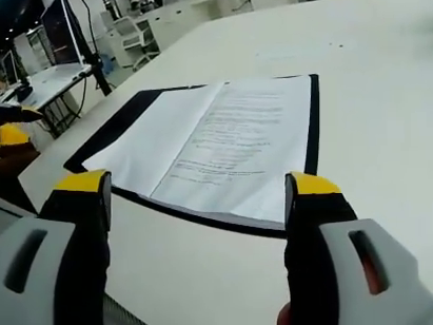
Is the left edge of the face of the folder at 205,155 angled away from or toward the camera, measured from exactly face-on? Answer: away from the camera
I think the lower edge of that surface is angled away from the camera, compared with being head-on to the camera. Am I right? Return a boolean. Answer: false
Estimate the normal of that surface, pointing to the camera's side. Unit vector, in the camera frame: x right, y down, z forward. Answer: (-0.30, -0.67, -0.68)
